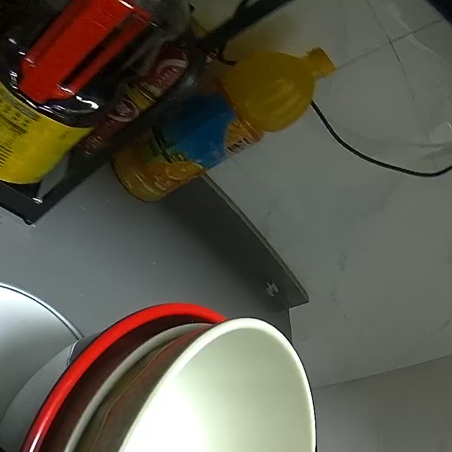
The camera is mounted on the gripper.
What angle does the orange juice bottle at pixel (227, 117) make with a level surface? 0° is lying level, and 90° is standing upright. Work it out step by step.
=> Ends: left (126, 188); right (327, 55)
Axis, right to left (right, down, forward): (-0.84, 0.47, 0.28)
Up: (0.84, -0.41, -0.36)
Result: 85°
